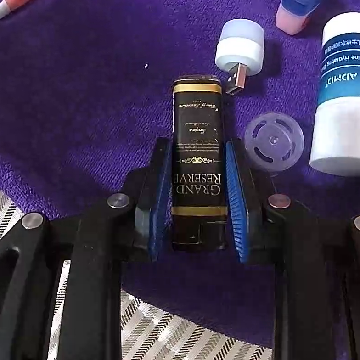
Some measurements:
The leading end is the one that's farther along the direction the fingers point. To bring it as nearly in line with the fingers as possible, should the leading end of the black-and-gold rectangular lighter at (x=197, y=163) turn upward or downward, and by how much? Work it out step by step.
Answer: Ends: upper (x=198, y=75); lower (x=196, y=251)
Axis, lower to upper (right, down, forward): [0.03, -1.00, 0.09]
Fingers: [0.06, -0.59, 0.81]
Result: Turn it downward by 49°.
